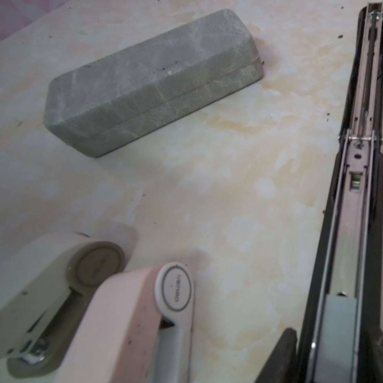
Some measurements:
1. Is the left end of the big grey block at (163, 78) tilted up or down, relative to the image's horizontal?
down
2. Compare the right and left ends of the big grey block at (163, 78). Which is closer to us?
right
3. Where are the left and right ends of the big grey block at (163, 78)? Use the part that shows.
(49, 130) and (252, 37)
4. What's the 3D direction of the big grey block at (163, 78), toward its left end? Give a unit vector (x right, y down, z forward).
(-0.82, 0.49, 0.29)
